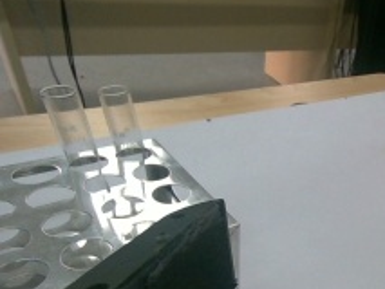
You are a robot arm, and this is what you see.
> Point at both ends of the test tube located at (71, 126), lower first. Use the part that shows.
(86, 164) and (55, 86)
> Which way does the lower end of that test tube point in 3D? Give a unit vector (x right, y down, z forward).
(0.12, 0.86, 0.49)
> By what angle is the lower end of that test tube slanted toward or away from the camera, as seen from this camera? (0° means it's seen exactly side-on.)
away by 26 degrees
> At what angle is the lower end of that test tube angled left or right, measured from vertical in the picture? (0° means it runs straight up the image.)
right by 22 degrees
